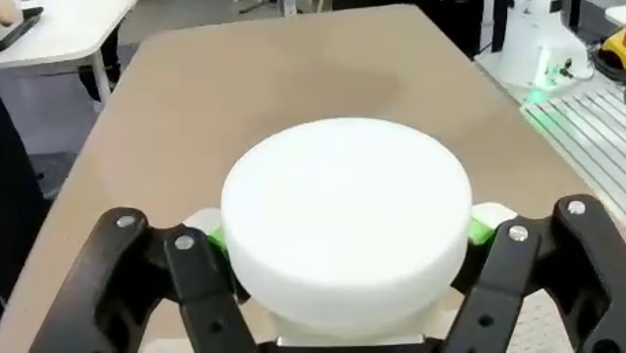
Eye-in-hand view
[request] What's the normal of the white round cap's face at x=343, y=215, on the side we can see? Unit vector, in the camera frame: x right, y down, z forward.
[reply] (-0.08, -0.72, -0.69)
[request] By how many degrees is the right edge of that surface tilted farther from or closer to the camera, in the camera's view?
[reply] 3° closer
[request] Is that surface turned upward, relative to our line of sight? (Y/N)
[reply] Y
